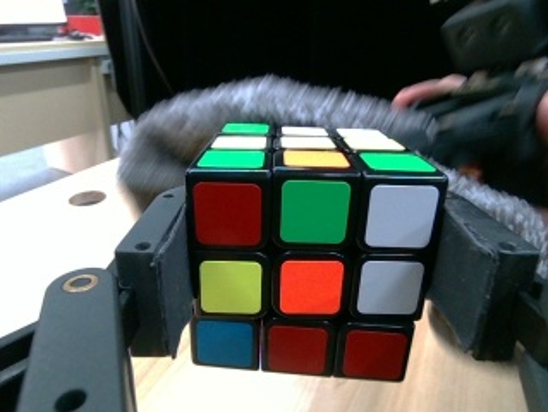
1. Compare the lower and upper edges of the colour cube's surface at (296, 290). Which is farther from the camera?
The lower edge
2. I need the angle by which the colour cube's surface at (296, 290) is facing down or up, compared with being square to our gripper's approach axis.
4° down
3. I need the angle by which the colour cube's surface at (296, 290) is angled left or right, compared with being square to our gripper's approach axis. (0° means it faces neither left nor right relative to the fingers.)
4° left
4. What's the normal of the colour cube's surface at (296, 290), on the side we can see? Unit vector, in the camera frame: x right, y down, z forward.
(-0.06, 0.36, -0.93)
